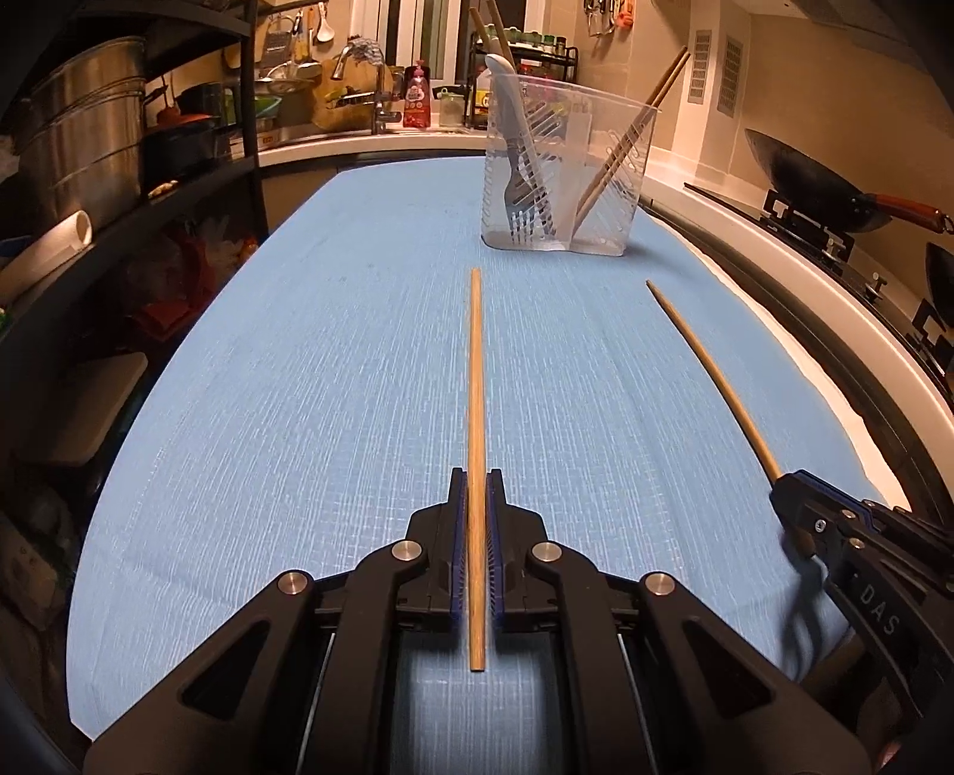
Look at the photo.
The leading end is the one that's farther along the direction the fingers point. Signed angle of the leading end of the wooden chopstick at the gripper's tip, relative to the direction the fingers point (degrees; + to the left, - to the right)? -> 0
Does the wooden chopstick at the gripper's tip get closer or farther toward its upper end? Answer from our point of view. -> Farther
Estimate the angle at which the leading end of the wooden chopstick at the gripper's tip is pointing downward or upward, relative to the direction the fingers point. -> Upward by 28 degrees
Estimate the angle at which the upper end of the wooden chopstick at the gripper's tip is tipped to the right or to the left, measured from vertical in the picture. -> 0 degrees
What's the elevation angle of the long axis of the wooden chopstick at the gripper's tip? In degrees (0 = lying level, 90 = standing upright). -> 0 degrees
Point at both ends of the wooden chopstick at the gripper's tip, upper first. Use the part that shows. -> x=475, y=268 and x=477, y=670
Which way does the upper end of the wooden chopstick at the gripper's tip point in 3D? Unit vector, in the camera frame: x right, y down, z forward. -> [0.00, -0.68, 0.73]
